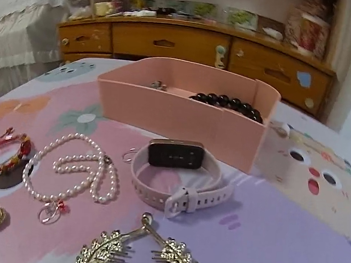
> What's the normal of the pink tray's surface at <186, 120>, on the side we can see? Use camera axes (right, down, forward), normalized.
[-0.49, 0.42, -0.76]
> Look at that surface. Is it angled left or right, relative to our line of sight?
Left
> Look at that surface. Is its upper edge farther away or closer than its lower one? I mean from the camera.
Closer
